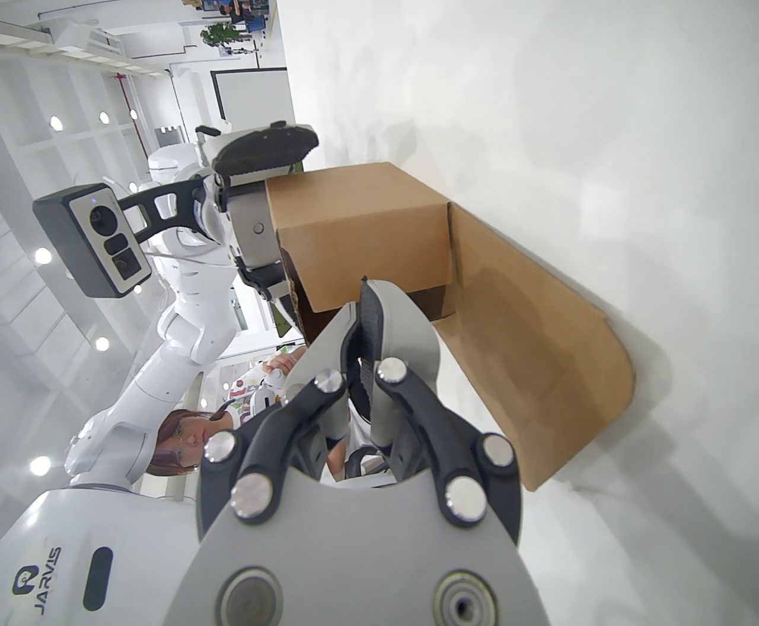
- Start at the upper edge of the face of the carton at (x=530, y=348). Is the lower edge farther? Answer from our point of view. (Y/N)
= Y
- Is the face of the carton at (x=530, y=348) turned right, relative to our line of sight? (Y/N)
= N
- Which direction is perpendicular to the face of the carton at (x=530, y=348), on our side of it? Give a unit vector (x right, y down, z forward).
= [-0.94, 0.23, -0.25]
